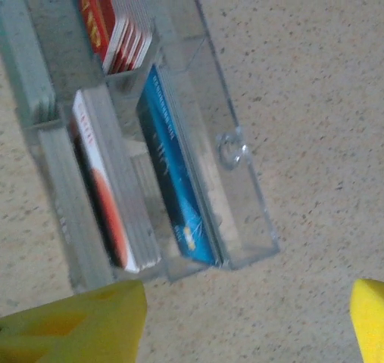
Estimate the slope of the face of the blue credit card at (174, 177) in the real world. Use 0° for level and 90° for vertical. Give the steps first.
Normal (right, down, forward): x=-0.90, y=0.25, z=-0.37
Up: x=0.14, y=-0.11, z=-0.98
Result: 78 degrees
